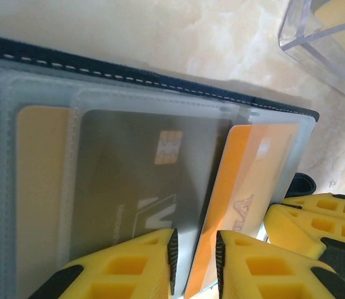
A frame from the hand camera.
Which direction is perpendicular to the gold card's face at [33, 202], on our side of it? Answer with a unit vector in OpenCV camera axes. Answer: x=0.44, y=0.31, z=-0.84
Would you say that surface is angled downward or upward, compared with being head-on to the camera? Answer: downward
